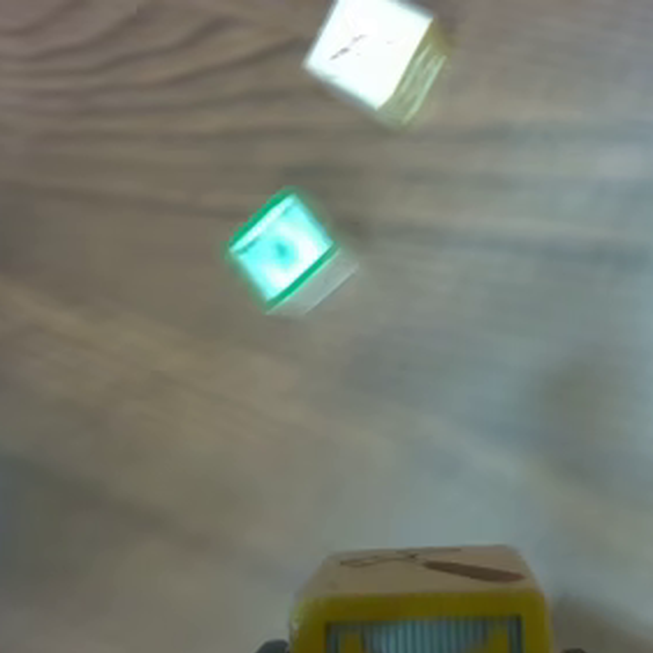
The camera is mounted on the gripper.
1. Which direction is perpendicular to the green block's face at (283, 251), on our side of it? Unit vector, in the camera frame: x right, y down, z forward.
x=-0.36, y=0.00, z=-0.93
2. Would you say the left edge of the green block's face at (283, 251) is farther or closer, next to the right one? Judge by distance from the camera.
Farther.
